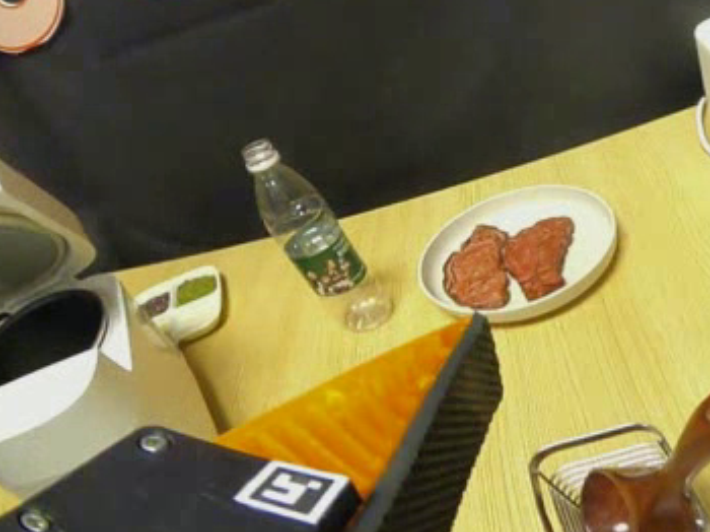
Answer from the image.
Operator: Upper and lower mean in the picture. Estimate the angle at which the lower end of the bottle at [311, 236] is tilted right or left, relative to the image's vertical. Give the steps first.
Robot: Ends: lower [380, 324]; upper [249, 143]
Result: 36° right
